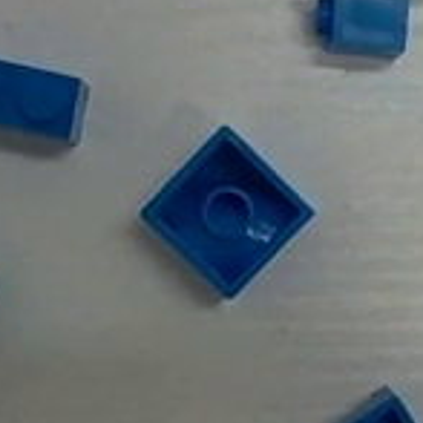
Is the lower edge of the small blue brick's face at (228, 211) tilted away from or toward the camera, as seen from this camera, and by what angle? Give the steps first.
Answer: Normal (right, down, forward): [0.01, 0.00, -1.00]
Result: 0 degrees
